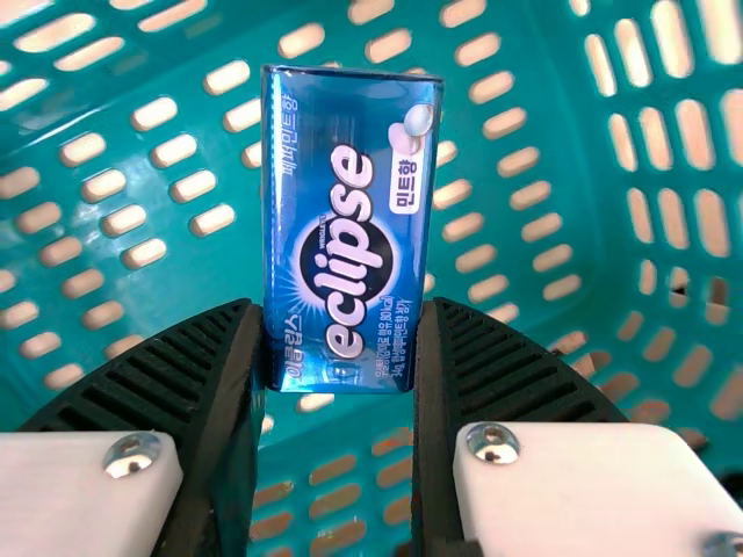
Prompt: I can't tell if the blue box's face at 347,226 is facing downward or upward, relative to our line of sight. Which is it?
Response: downward

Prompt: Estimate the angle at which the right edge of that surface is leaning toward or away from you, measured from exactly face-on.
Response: 0°

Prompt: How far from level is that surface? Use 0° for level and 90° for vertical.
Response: 4°

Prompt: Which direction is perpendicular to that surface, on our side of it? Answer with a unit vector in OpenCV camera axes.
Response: [0.05, 0.32, -0.95]

